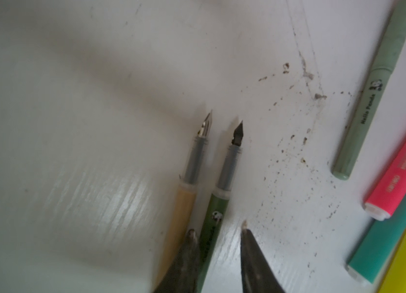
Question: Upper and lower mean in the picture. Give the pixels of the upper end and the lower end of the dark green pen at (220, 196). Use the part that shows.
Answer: (242, 122) and (193, 290)

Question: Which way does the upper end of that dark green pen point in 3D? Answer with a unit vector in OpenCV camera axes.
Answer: x=0.30, y=-0.95, z=-0.01

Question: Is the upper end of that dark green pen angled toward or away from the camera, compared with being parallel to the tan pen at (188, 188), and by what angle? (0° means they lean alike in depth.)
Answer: 1° toward the camera.

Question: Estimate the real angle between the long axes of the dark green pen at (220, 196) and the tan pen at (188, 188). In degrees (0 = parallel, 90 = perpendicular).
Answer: 2°.

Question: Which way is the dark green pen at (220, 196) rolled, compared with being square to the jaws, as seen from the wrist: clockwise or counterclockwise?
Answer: Clockwise.

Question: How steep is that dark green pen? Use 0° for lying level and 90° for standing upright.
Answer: 1°.

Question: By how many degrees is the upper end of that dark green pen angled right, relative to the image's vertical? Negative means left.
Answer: 16

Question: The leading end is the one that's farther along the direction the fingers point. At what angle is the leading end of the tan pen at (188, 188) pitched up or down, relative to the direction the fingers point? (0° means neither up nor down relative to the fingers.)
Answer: 61° up.

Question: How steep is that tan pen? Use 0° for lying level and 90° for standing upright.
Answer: 2°.

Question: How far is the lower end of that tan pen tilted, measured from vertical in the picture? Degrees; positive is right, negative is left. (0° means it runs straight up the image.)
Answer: -15

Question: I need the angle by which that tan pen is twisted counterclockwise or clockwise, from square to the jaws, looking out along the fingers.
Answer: 18° clockwise.

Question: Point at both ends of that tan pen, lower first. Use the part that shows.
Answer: (160, 288) and (209, 111)

